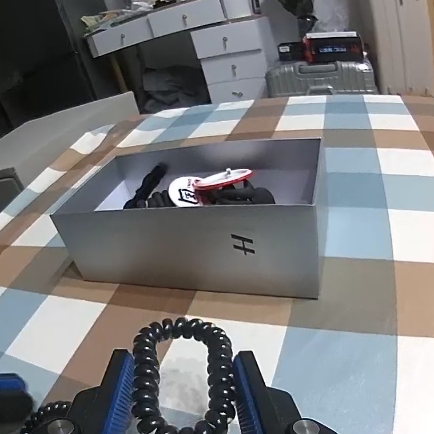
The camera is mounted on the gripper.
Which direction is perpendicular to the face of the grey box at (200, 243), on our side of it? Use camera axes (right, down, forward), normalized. [-0.30, 0.55, -0.78]
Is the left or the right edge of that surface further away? The left edge.
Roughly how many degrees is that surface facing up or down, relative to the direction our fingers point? 30° down.
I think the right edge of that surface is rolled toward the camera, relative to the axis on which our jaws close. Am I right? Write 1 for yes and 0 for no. 1
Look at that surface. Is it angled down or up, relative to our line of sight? Down.
